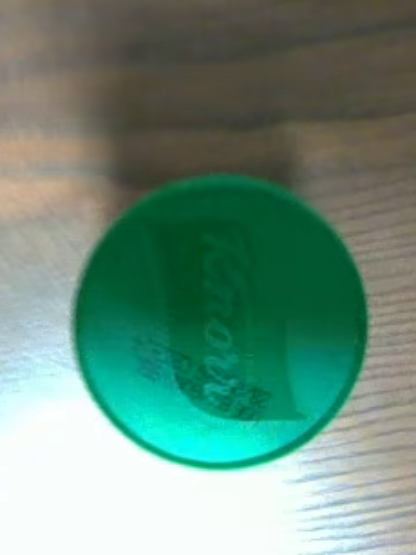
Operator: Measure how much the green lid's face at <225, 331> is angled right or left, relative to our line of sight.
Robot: Right by 5°
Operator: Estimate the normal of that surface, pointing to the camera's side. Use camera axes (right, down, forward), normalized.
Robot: [0.06, 0.01, -1.00]
